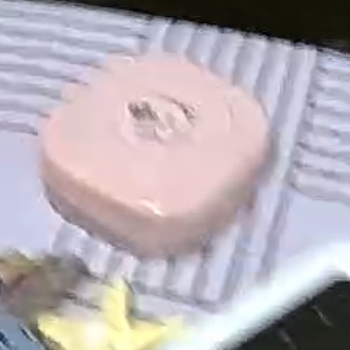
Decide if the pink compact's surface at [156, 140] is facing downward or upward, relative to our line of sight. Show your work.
Normal (right, down, forward): [0.02, -0.62, -0.78]
Result: upward
